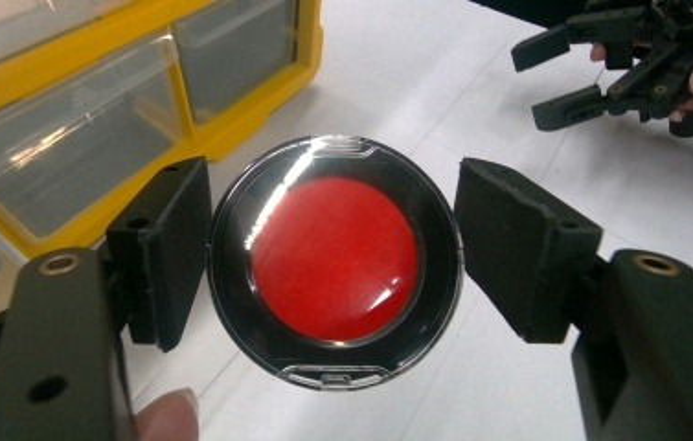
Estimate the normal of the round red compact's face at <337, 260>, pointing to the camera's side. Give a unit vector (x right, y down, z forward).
[0.10, -0.23, -0.97]
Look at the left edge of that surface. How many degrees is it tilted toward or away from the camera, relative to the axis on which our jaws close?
Toward by 1 deg.
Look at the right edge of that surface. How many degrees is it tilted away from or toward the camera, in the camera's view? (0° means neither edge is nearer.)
Away by 5 deg.
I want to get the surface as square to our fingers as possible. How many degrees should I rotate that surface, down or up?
Turn it down by 31 deg.
